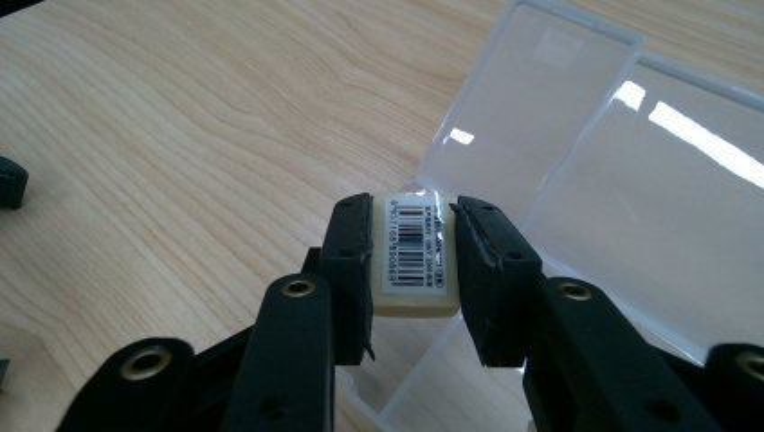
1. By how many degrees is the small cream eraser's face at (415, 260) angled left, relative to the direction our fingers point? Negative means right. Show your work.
Normal (right, down, forward): [0.05, -0.44, -0.90]
Fingers: [-0.01, -0.31, 0.95]
Result: -3
